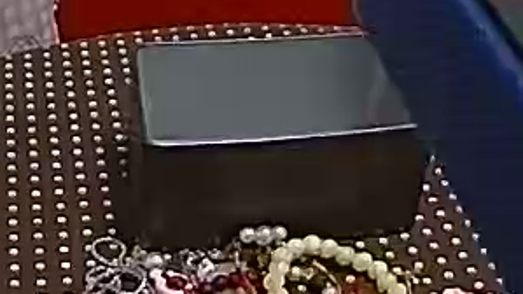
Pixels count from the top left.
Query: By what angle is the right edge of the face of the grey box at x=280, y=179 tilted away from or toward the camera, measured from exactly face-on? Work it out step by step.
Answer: Normal (right, down, forward): x=0.19, y=0.56, z=-0.81
Result: 14° away
